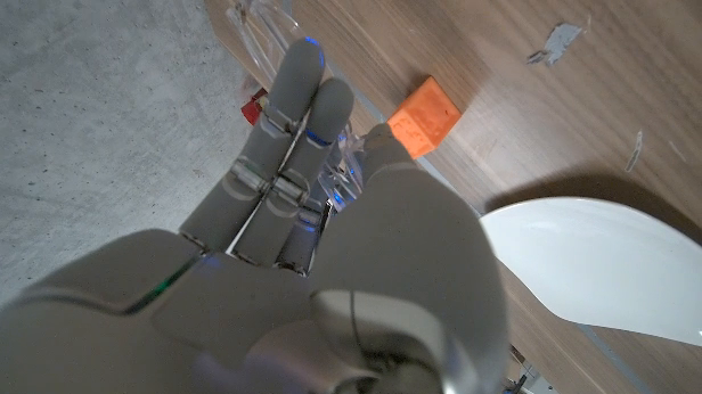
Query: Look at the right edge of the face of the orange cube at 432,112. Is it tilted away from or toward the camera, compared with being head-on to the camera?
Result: away from the camera
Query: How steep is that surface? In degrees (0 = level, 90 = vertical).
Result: 88°
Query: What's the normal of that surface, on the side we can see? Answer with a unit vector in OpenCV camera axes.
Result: (0.33, -0.09, -0.94)
